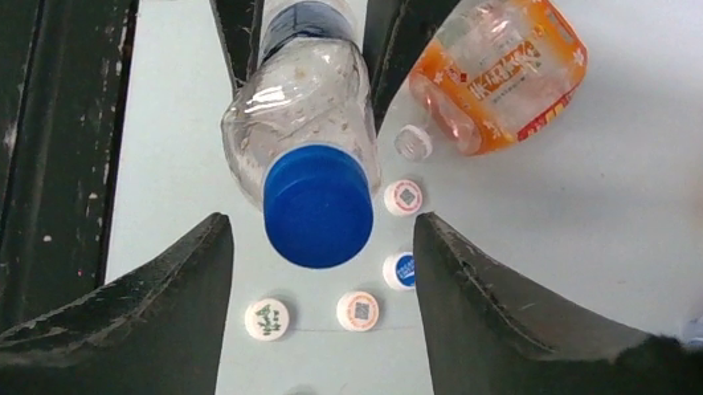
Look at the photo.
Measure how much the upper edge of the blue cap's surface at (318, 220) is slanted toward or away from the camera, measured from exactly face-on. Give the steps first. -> Normal (right, down, forward): x=0.11, y=0.41, z=-0.91
Result: 27 deg toward the camera
